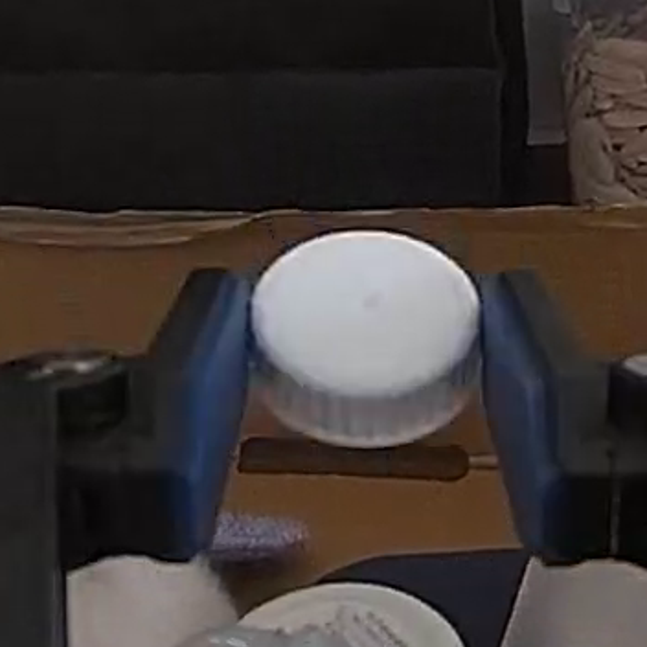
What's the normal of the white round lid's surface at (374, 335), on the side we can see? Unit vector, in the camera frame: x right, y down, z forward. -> (0.00, -0.52, -0.86)
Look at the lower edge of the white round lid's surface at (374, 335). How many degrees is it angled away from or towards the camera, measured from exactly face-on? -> 31° towards the camera
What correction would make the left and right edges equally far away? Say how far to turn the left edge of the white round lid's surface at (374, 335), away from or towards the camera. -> turn it 2° away from the camera
